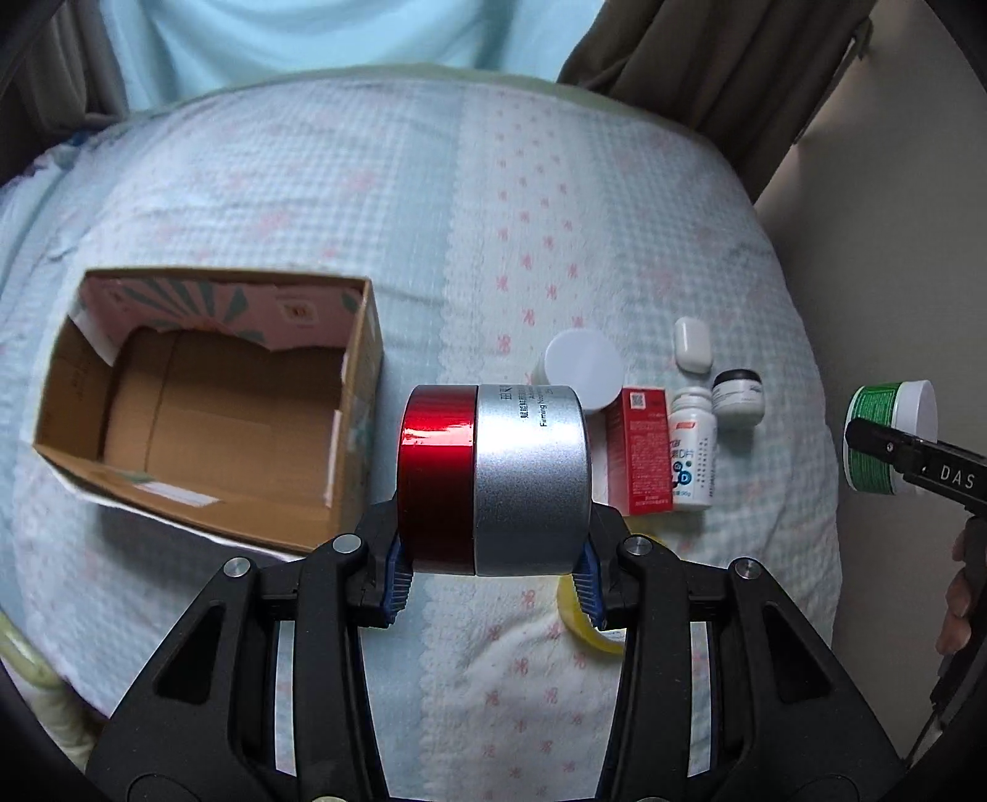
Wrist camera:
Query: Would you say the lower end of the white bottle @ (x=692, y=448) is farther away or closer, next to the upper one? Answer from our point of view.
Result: Closer.
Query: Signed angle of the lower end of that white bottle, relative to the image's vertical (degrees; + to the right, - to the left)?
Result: 2
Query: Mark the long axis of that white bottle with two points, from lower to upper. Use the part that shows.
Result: (x=692, y=510) and (x=689, y=386)
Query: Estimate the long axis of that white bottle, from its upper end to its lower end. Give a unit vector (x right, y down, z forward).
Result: (-0.14, 0.91, -0.38)
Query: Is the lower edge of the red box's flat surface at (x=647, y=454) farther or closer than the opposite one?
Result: Closer.
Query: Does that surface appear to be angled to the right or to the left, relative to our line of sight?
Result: To the right.
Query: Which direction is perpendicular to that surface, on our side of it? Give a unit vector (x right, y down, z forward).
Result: (0.09, -0.26, -0.96)
